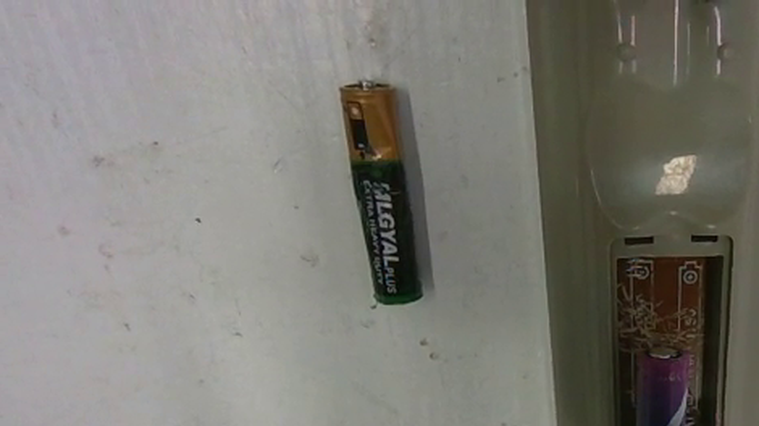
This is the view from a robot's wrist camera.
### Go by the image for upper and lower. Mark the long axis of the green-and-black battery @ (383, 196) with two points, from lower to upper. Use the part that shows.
(398, 303) and (368, 81)

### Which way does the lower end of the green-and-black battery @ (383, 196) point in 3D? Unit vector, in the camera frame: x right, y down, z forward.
(0.09, 0.97, 0.23)

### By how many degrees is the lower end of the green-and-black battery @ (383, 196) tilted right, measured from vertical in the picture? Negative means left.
8

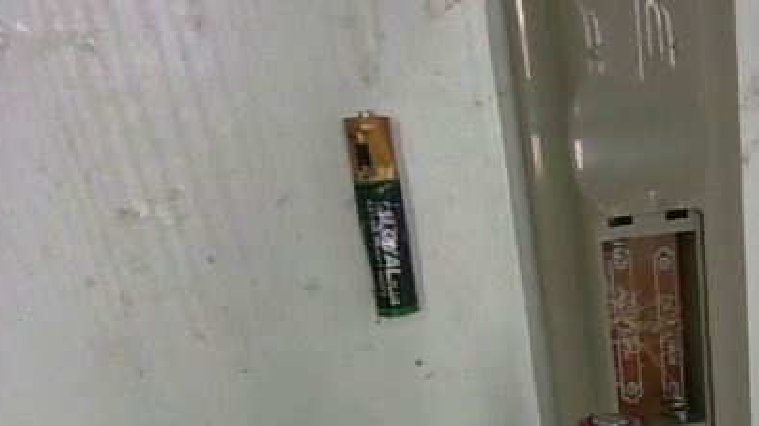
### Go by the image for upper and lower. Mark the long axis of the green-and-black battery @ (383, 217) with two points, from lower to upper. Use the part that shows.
(401, 315) and (363, 113)

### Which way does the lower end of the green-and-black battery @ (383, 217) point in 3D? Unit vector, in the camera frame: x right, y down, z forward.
(0.16, 0.99, 0.05)

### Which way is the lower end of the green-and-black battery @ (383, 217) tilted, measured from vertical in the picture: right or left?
right

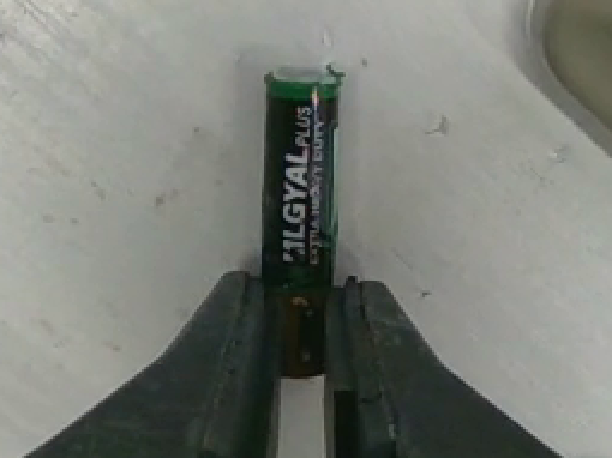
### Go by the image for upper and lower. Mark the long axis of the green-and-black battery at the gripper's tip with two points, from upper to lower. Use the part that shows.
(297, 68) and (300, 377)

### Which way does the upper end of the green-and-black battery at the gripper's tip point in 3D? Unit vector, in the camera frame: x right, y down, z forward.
(-0.01, -0.96, -0.26)

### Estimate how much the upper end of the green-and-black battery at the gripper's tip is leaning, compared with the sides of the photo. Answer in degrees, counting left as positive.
1

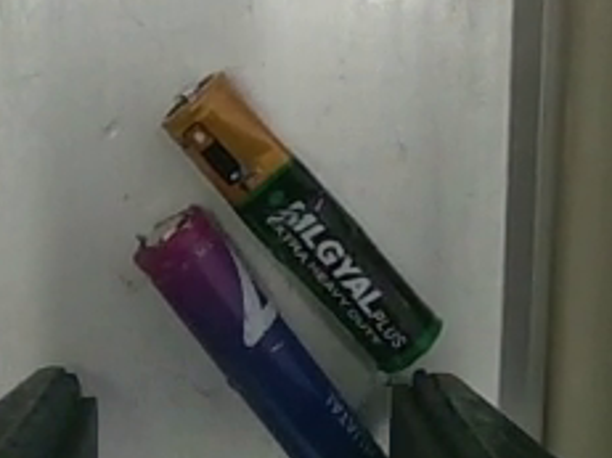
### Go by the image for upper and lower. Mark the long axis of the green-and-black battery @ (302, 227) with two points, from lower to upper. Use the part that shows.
(420, 358) and (184, 95)

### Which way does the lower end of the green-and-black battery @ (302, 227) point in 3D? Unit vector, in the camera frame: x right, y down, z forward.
(0.65, 0.73, 0.23)

